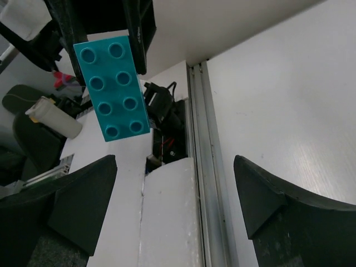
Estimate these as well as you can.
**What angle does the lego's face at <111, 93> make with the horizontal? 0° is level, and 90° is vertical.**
61 degrees.

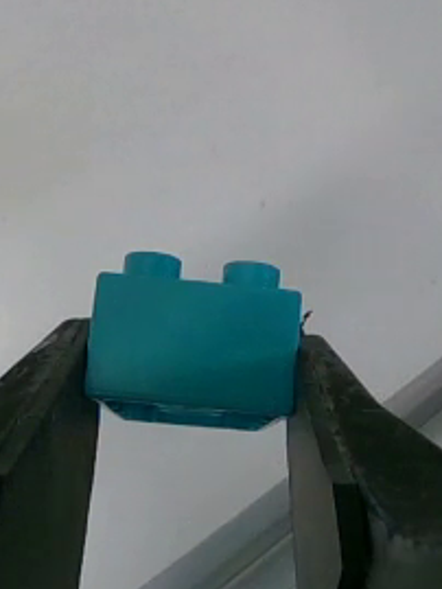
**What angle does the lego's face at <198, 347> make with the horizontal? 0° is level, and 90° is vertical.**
15 degrees.

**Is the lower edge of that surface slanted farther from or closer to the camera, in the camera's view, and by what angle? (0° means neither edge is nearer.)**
4 degrees closer.

